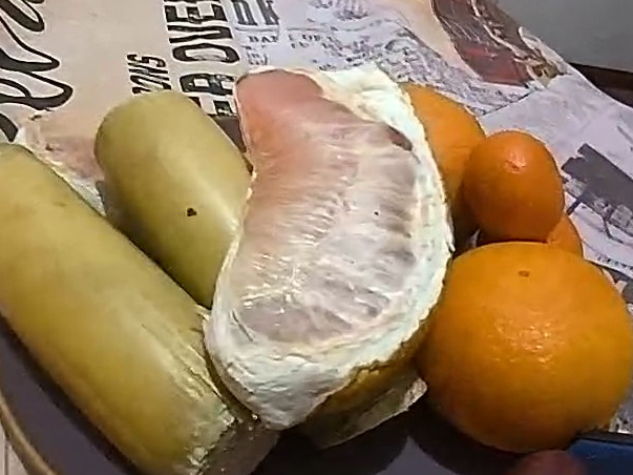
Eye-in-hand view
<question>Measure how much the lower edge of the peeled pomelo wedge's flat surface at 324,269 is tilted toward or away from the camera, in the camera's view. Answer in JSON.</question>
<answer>{"direction": "toward", "degrees": 37}</answer>
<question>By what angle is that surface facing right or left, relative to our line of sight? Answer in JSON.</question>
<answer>{"direction": "right", "degrees": 9}</answer>
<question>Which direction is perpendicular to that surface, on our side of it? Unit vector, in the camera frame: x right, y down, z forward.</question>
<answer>[0.11, -0.63, -0.77]</answer>
